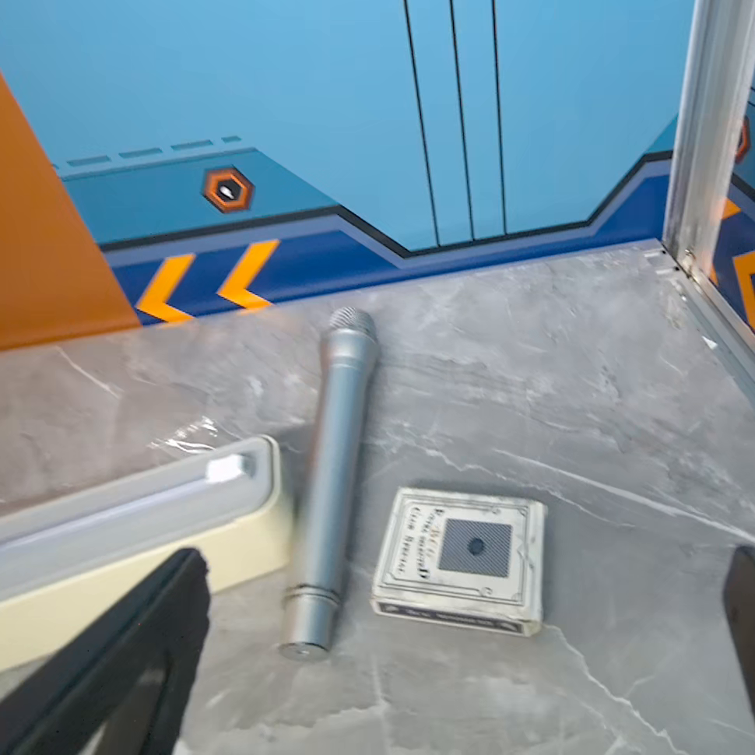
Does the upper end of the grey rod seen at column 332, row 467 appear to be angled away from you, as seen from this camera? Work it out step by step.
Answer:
Ends: upper column 357, row 308; lower column 301, row 659
Axis, lower to upper (right, down, forward): x=0.07, y=-0.76, z=0.64
Result: Yes
